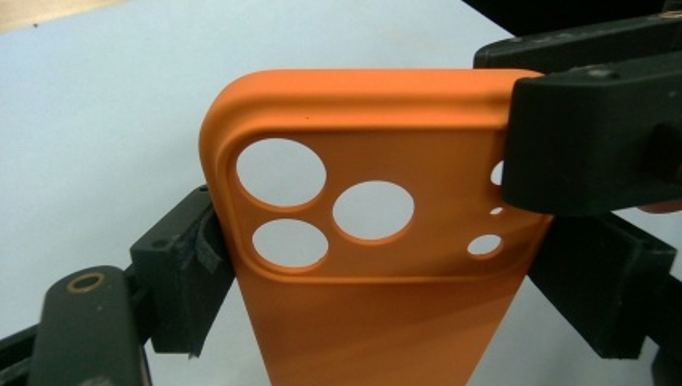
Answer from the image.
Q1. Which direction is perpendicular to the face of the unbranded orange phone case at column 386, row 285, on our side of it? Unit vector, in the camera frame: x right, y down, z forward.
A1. (-0.01, 0.60, -0.80)

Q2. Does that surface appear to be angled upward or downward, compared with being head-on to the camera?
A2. down

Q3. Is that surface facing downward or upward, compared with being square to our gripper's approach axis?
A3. down

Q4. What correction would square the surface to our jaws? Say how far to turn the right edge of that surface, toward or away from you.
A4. turn it 1° away from me

